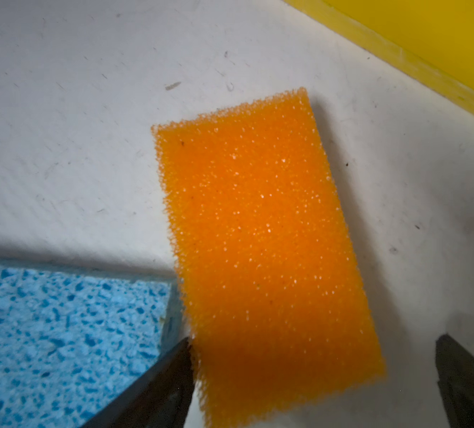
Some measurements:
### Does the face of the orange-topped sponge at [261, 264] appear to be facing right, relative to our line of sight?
No

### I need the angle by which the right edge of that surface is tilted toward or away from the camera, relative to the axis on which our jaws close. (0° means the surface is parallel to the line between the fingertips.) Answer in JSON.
{"direction": "away", "degrees": 2}

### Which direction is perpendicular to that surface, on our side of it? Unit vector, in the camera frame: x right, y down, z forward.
x=-0.27, y=-0.14, z=-0.95

